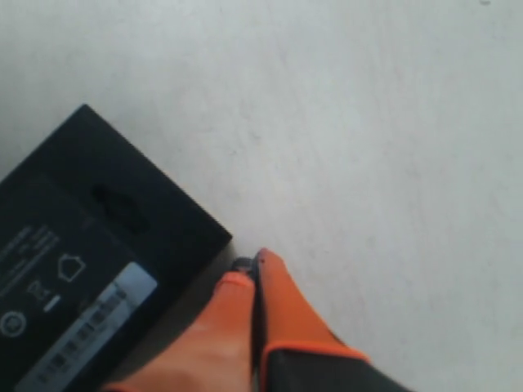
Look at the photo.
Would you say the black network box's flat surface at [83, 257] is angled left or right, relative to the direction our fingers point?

Right.

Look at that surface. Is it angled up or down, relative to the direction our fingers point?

Up.

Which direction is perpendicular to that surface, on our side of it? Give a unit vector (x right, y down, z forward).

x=0.17, y=-0.04, z=-0.99

